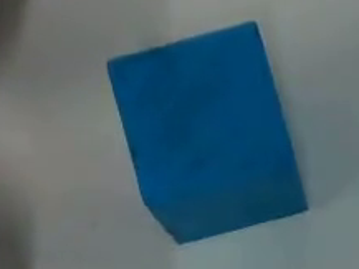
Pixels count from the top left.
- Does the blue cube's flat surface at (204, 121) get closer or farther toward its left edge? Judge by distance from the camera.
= farther
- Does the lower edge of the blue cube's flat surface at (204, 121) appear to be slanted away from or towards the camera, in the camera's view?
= towards the camera
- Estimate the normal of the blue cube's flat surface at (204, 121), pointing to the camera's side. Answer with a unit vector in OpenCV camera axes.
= [-0.20, -0.36, -0.91]
